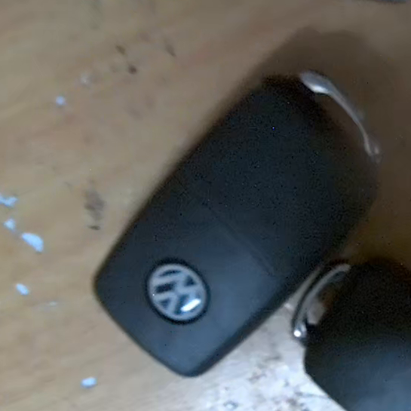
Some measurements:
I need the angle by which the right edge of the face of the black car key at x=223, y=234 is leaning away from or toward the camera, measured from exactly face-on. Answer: 21 deg toward the camera
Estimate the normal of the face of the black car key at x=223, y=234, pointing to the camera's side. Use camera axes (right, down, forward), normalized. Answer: [-0.39, 0.16, -0.91]
